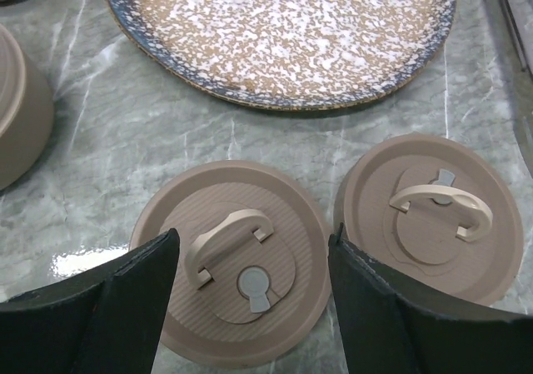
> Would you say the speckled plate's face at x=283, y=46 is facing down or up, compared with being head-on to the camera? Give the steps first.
Normal (right, down, forward): (0.09, -0.36, -0.93)
Result: Up.
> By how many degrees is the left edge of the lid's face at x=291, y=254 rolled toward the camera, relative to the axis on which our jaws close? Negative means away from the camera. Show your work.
Normal (right, down, forward): (0.05, -0.33, -0.94)
Line between the fingertips: (1.00, 0.01, 0.00)
Result: 3
